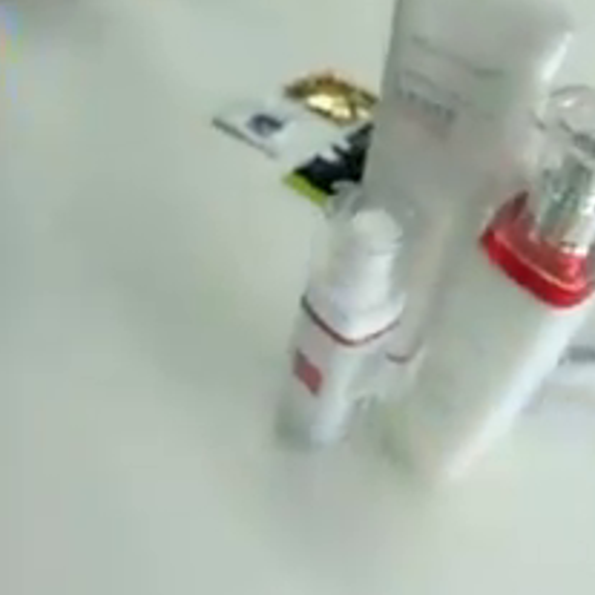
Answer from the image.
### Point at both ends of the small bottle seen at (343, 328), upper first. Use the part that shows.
(378, 209) and (305, 445)

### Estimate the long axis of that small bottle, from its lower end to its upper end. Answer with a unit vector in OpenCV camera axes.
[0.16, -0.71, -0.69]

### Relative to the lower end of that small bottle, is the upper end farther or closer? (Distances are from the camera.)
closer

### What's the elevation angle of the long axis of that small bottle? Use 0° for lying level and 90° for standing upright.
85 deg

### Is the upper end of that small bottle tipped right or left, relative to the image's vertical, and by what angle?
right by 17 deg

